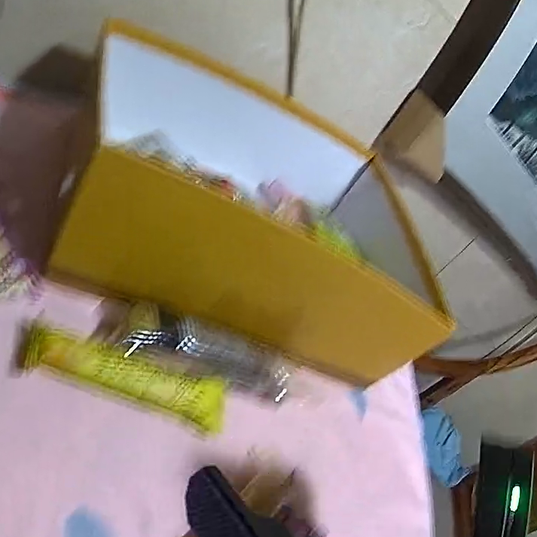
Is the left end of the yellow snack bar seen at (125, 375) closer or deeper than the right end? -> closer
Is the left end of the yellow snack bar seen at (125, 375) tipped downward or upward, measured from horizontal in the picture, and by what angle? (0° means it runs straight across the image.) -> 21 degrees upward
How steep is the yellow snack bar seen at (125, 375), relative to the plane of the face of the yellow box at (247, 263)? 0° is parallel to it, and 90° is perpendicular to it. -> 4 degrees
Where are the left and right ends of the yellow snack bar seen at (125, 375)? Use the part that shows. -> (24, 337) and (226, 413)
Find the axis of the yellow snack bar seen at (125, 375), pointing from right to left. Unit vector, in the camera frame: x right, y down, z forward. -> (-0.78, -0.39, -0.48)
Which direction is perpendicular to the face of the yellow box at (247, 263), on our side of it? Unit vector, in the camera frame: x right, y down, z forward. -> (0.13, 0.74, -0.66)
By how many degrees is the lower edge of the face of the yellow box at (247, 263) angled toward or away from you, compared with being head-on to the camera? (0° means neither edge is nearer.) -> 47 degrees away from me
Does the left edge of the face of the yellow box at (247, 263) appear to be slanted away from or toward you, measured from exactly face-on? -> toward me
